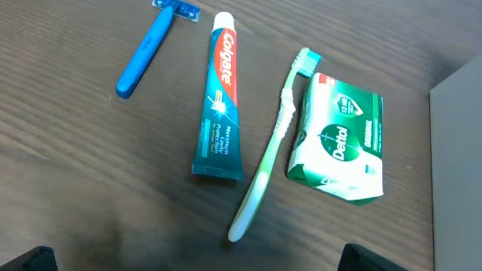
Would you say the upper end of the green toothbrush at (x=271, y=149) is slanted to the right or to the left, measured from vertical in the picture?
Right.
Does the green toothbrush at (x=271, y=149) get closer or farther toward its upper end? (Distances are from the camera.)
Farther.
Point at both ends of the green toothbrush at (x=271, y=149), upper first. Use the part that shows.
(x=305, y=47) and (x=238, y=244)
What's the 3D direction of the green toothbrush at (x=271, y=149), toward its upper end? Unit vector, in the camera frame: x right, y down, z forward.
[0.30, -0.74, 0.60]
